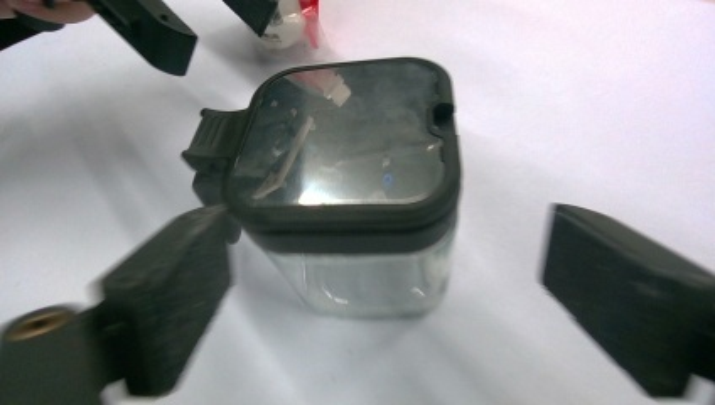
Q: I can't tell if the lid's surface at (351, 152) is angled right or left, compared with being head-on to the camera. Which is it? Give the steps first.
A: Normal (right, down, forward): x=-0.14, y=-0.56, z=-0.82
Result: Left.
